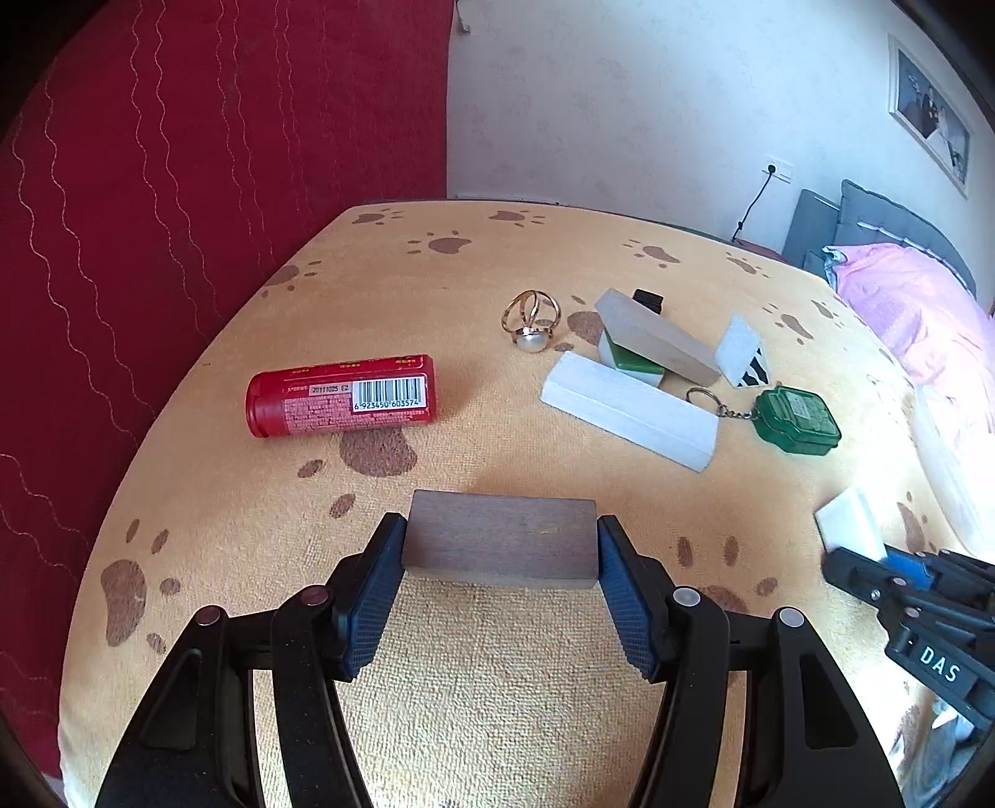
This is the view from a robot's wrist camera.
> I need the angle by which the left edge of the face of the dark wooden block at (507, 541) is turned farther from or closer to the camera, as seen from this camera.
farther by 1°
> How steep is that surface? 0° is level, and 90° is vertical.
9°
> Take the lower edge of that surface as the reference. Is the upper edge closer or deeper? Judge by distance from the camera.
deeper
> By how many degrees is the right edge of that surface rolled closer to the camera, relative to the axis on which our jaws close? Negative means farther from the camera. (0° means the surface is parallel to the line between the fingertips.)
3
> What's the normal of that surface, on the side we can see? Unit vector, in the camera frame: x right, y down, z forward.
(-0.04, -0.60, -0.80)
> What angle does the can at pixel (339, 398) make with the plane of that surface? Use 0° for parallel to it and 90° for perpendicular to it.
7°
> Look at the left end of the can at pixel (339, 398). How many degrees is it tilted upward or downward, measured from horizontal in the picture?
down by 7°
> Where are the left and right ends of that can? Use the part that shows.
(245, 410) and (435, 387)
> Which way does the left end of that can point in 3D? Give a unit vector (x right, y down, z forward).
(-0.98, 0.09, -0.17)
